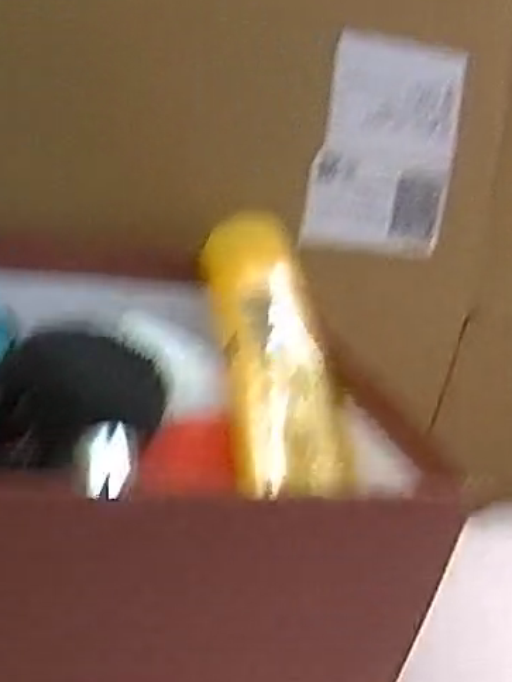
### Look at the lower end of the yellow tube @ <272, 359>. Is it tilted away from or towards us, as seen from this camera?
Towards

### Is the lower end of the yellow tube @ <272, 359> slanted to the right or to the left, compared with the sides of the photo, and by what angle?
Right by 12 deg

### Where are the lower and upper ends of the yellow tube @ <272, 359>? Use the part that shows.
<298, 506> and <237, 213>

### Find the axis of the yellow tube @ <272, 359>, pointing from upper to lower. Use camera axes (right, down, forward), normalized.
x=0.16, y=0.74, z=-0.65

